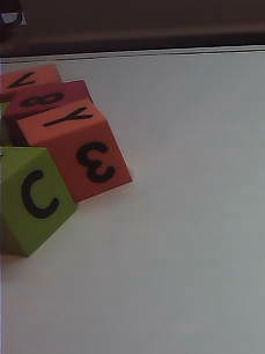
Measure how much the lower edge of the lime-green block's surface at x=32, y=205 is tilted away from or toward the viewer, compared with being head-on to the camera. 3° away
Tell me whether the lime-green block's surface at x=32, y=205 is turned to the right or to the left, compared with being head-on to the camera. right
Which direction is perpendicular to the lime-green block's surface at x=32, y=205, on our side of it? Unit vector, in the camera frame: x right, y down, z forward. [0.81, 0.01, -0.59]
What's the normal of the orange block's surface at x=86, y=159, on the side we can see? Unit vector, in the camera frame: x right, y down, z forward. [0.27, 0.38, -0.88]
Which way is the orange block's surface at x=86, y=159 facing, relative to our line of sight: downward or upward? down
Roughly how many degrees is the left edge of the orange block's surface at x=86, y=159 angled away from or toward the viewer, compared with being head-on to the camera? 13° toward
